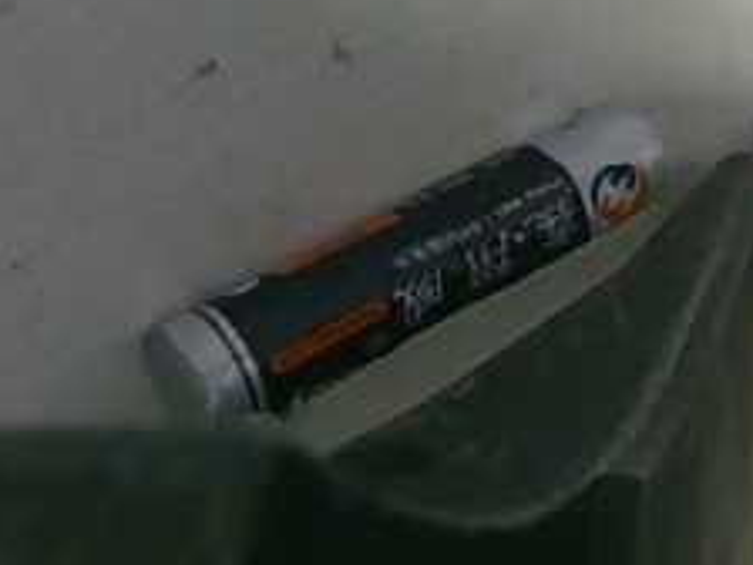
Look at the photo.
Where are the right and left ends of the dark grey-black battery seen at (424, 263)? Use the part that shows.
(657, 136) and (164, 404)

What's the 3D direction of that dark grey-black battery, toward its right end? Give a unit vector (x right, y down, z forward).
(0.79, -0.43, 0.44)

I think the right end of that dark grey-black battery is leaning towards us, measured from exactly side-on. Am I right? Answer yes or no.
No.

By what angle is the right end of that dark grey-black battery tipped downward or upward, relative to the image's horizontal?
29° up.

